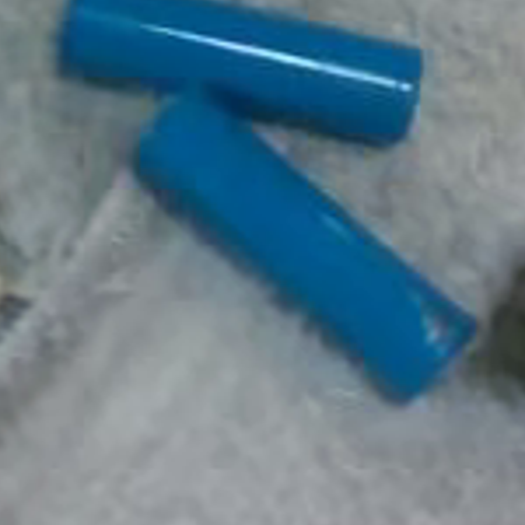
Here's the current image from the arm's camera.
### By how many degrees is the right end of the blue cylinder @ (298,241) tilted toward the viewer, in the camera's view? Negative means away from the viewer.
11

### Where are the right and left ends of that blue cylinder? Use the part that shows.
(446,366) and (154,120)

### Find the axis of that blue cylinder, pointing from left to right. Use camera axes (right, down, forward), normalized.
(0.75, 0.63, -0.20)

